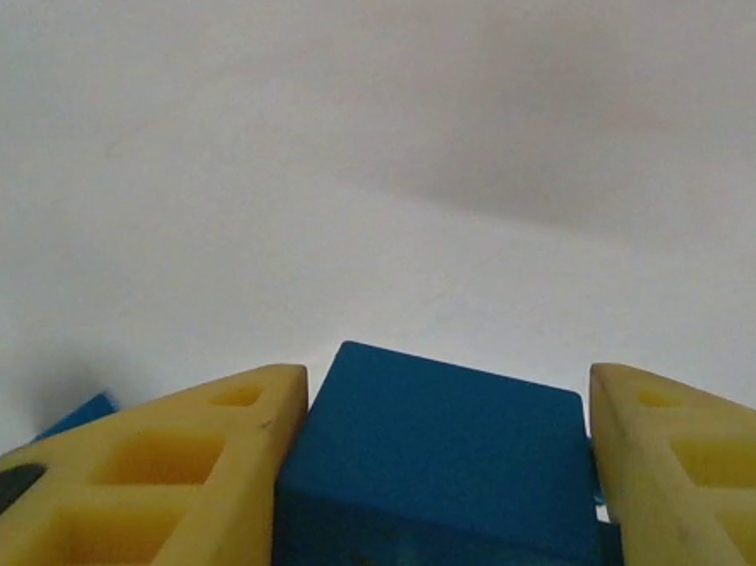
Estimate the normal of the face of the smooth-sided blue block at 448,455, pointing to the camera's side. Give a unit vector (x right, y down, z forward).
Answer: [0.12, -0.82, -0.56]
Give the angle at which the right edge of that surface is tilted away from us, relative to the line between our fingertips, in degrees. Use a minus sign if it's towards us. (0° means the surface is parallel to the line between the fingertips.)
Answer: 10
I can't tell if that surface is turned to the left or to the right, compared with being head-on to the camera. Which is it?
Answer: Right.
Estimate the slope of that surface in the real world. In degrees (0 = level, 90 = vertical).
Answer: 76°.
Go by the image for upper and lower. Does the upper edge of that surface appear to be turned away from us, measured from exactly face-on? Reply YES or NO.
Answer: YES
